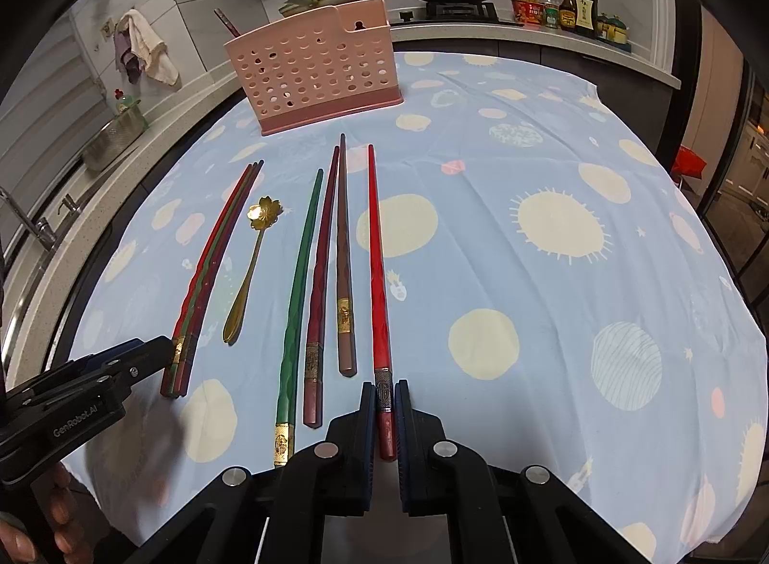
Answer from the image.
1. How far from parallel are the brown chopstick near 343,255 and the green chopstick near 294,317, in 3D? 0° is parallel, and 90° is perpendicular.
4 degrees
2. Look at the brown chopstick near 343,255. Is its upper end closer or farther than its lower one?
farther
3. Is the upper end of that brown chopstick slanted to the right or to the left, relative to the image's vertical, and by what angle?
left by 1 degree
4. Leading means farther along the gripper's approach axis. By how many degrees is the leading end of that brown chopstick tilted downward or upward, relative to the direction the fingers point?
up by 45 degrees
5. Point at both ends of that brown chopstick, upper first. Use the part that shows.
342,134 and 349,377
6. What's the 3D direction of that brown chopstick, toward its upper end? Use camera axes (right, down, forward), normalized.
x=-0.11, y=-0.79, z=0.61
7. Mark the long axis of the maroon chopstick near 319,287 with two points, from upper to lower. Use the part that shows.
337,146 and 312,428
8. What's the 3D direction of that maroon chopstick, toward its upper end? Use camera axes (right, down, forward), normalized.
x=-0.05, y=-0.79, z=0.61
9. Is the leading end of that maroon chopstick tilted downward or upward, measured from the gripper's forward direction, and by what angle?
up by 45 degrees
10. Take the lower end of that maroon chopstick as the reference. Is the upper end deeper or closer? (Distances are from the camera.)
deeper
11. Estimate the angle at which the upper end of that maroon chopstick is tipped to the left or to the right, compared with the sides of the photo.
right by 5 degrees
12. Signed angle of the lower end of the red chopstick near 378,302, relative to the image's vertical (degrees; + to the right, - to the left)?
3
